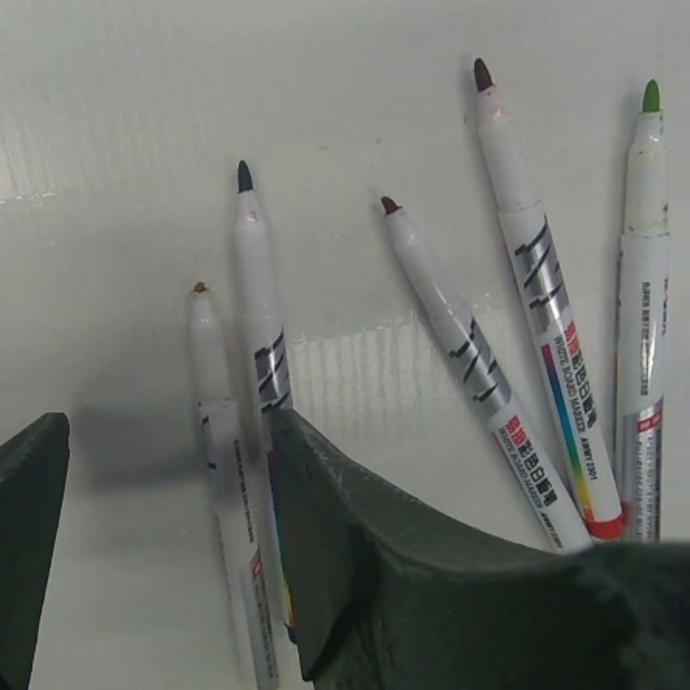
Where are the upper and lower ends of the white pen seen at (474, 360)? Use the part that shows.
(384, 197) and (577, 549)
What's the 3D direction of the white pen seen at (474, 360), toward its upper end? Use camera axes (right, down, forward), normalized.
x=-0.47, y=-0.81, z=-0.36
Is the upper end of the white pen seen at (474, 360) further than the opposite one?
no
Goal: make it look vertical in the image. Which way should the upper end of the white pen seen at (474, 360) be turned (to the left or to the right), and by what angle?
turn it 29° right
